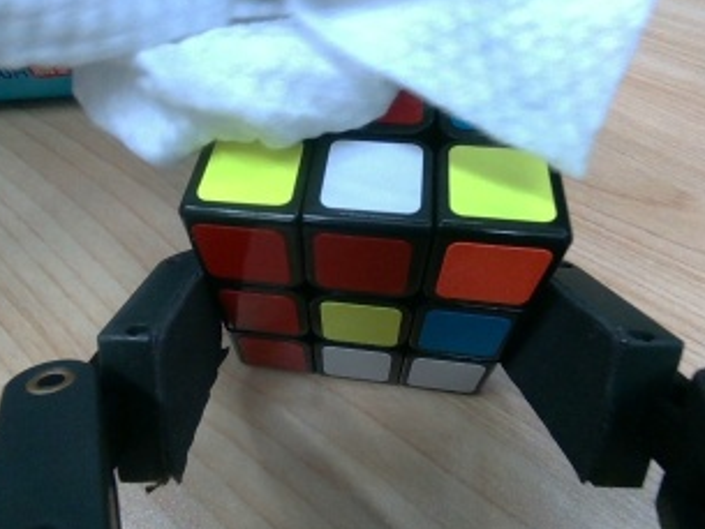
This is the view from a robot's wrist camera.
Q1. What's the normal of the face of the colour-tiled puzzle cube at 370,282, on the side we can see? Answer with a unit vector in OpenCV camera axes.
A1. (-0.10, 0.80, -0.60)

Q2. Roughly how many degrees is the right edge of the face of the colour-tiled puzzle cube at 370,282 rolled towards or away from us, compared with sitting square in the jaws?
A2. 8 degrees towards us

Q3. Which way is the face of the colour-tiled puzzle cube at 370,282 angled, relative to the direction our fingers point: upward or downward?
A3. Downward

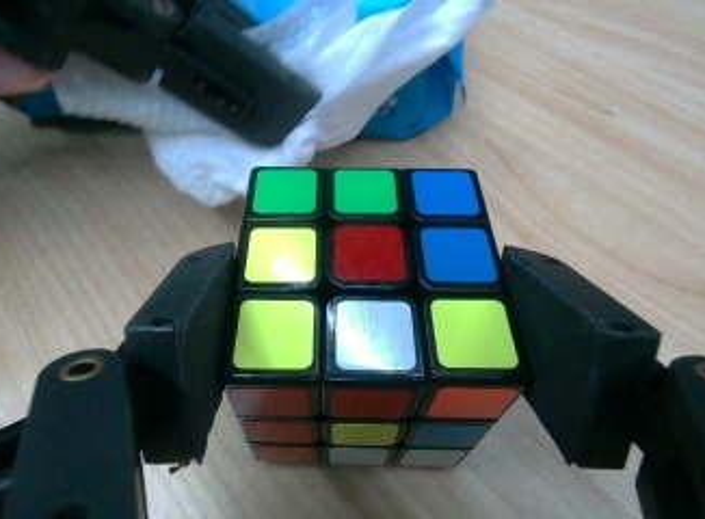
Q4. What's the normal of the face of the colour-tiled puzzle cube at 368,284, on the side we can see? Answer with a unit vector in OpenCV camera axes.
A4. (0.06, -0.57, -0.82)

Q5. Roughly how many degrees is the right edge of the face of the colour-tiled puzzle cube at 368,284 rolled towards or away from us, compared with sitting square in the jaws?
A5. 0 degrees

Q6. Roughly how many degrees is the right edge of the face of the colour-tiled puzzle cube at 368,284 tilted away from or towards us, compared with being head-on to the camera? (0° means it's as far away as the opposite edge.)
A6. 6 degrees away from us

